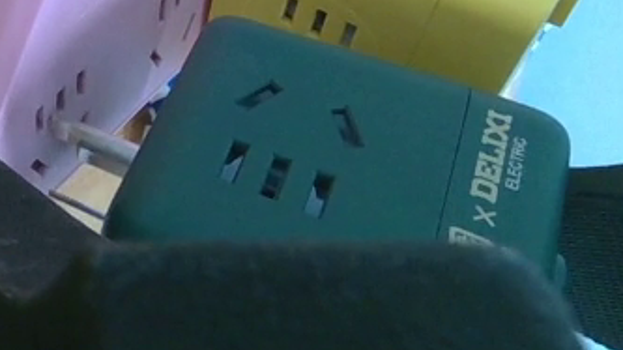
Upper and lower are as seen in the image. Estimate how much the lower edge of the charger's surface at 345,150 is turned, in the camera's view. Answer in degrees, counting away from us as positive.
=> -37
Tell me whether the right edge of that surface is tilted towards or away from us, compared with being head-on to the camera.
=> Away.
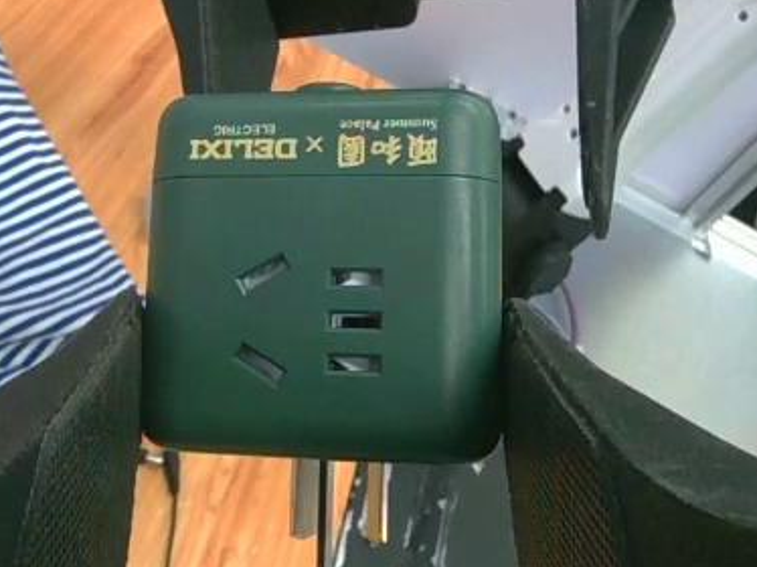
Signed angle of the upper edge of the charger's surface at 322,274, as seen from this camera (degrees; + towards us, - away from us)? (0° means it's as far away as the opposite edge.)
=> -2
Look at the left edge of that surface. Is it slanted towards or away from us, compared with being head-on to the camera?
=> Away.
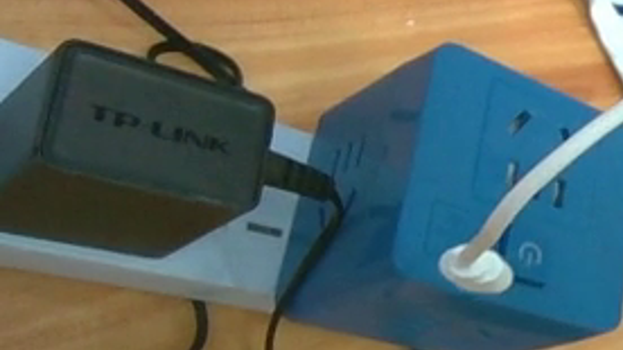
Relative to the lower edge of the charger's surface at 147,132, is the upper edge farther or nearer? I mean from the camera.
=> Farther.
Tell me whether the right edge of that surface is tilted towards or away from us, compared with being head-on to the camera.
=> Away.
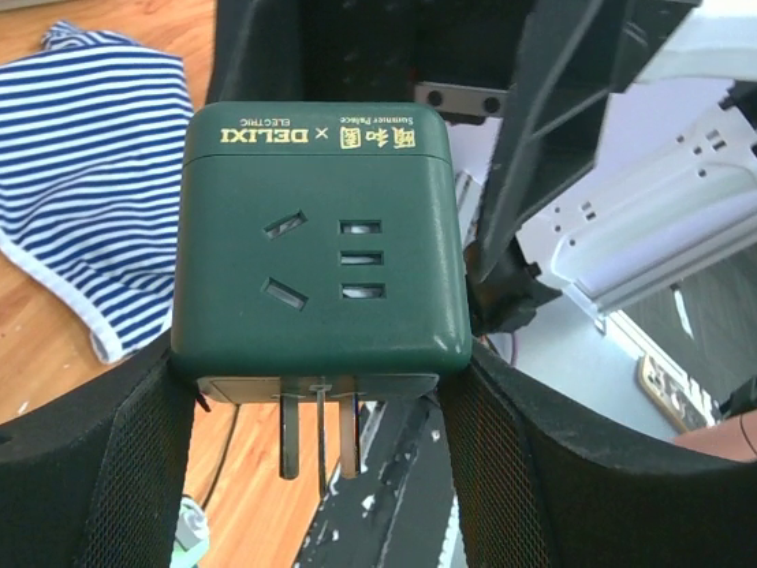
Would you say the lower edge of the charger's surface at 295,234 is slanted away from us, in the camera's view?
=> No.
